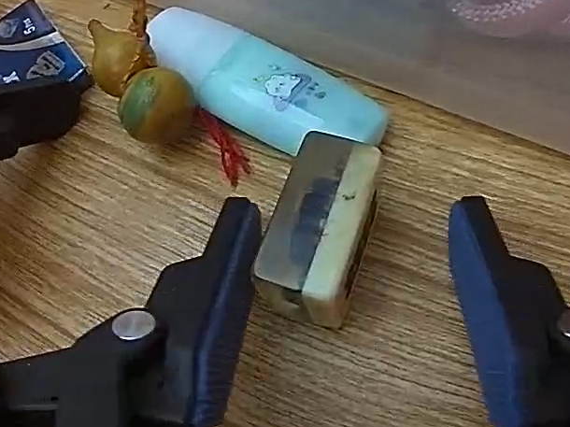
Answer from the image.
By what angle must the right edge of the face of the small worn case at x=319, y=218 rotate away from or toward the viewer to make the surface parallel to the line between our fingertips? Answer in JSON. {"turn": "away", "degrees": 3}
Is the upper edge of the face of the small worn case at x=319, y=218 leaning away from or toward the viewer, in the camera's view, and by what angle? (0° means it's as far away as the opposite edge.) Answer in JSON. {"direction": "away", "degrees": 24}
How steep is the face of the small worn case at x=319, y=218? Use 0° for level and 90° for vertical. 1 degree
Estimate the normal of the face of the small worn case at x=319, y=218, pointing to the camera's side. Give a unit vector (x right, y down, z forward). [-0.14, -0.42, -0.90]
